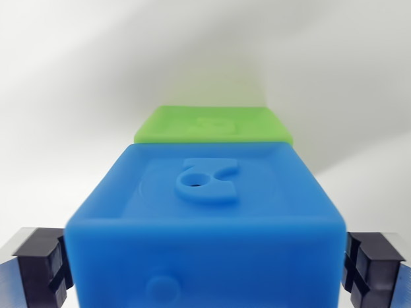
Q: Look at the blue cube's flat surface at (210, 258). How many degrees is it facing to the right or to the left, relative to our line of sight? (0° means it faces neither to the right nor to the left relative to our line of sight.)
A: 0°
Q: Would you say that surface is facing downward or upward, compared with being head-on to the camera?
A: down
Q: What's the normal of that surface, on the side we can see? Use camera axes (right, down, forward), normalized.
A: x=-0.02, y=0.34, z=-0.94
